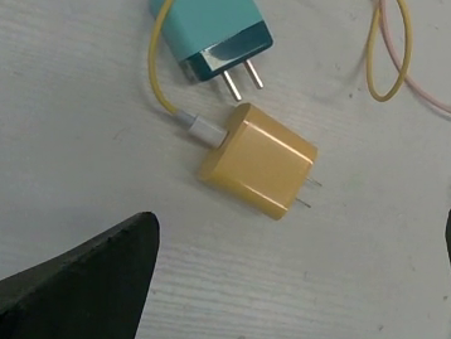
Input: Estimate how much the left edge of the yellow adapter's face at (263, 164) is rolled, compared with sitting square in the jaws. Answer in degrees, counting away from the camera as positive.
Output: -25
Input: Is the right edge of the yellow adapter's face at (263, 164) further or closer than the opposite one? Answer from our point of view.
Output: further
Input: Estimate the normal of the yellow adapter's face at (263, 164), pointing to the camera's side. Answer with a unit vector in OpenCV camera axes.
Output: x=0.24, y=0.04, z=-0.97
